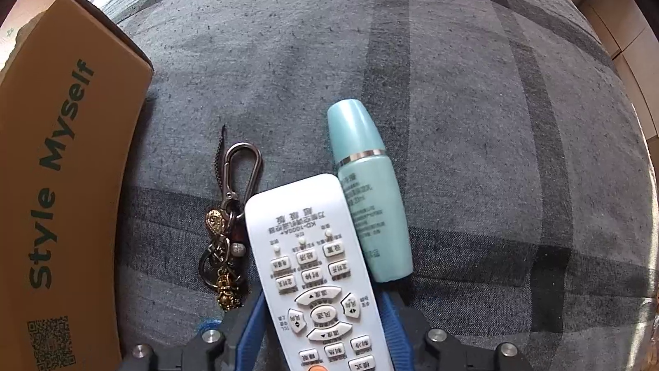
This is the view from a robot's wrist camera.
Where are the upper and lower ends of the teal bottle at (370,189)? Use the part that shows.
(341,100) and (394,281)
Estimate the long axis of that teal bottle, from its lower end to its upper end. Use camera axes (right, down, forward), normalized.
(-0.24, -0.93, 0.26)
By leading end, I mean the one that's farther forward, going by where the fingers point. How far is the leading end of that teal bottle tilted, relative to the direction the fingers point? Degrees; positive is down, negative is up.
-68
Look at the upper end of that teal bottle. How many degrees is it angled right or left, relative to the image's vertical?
16 deg left
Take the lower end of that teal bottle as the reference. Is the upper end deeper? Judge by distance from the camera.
yes
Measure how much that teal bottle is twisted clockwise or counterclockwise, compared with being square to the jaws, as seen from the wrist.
15 deg counterclockwise
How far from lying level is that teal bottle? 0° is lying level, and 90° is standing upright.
2 deg
